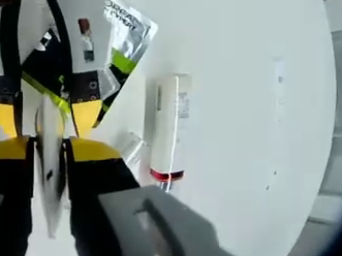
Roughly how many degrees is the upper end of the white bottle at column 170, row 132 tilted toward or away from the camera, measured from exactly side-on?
Toward by 11°
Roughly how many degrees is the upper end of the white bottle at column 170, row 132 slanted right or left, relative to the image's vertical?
Right by 6°
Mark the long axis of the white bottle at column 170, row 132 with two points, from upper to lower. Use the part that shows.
column 173, row 74 and column 161, row 190
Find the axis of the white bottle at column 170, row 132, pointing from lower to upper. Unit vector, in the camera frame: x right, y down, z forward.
[0.05, -0.99, -0.15]
